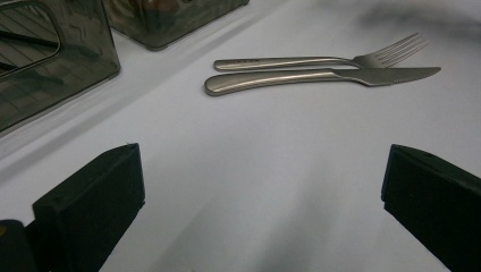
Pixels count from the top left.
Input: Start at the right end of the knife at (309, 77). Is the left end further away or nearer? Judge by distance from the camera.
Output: nearer
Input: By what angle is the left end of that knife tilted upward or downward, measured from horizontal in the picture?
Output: 2° down
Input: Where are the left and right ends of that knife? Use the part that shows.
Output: (205, 81) and (440, 72)
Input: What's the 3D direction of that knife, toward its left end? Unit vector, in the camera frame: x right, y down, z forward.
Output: x=-0.97, y=0.09, z=-0.21
